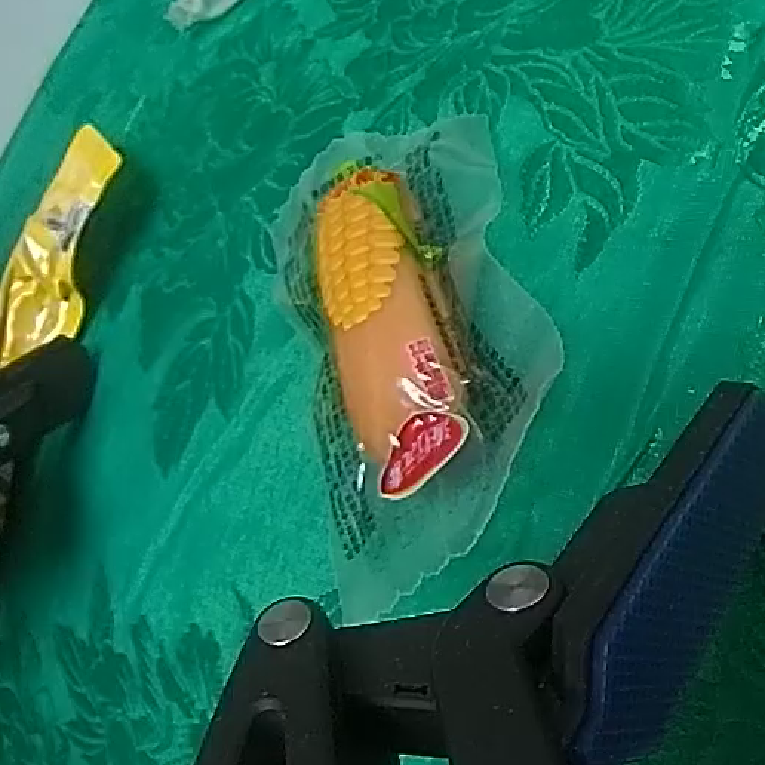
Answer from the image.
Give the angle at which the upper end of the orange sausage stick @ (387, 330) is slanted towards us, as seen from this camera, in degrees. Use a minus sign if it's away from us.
-36
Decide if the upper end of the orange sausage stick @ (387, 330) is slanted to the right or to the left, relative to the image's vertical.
to the left
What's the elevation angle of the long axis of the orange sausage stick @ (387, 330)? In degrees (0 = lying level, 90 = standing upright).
6°
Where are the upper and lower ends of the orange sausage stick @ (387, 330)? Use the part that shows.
(357, 167) and (432, 490)
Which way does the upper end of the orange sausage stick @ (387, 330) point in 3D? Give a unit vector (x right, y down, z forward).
x=-0.19, y=-0.82, z=0.54
